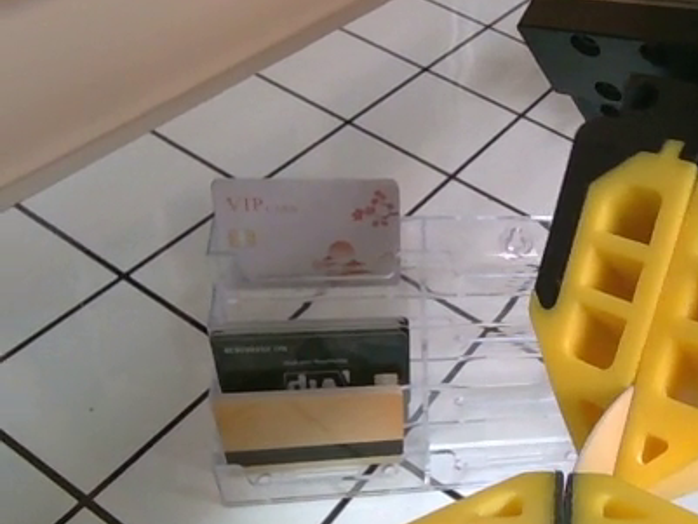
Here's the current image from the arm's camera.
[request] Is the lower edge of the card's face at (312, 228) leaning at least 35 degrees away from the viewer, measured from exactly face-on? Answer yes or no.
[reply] No
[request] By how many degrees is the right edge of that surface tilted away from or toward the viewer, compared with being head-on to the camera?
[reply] Toward by 6 degrees
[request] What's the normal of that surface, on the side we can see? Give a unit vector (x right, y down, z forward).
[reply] [-0.05, 0.34, -0.94]
